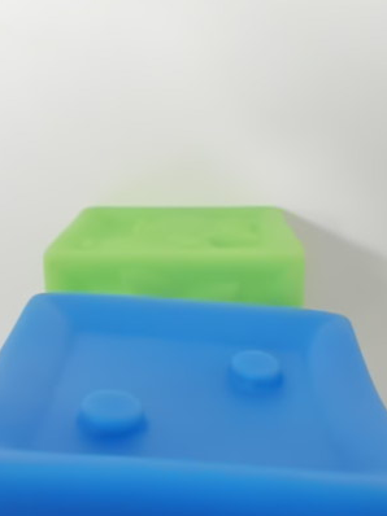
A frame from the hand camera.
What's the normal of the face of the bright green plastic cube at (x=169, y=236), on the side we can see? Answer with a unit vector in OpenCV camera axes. (0.02, -0.96, -0.27)
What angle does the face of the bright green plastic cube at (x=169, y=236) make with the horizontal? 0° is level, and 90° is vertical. 88°
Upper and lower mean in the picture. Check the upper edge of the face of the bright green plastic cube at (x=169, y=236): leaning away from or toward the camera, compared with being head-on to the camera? Away
